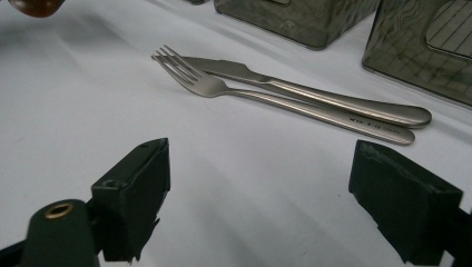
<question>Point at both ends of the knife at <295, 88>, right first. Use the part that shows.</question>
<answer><427, 127> and <184, 57></answer>
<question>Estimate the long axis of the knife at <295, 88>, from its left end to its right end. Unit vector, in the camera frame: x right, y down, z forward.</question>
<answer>[0.84, 0.35, -0.42]</answer>
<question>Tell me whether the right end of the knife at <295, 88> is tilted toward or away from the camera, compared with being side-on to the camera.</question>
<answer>toward the camera</answer>
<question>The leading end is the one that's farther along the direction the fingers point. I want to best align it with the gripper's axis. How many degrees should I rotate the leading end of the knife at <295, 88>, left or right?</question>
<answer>turn it right by 59°</answer>
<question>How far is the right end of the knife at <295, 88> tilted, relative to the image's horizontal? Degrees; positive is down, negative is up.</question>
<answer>16</answer>
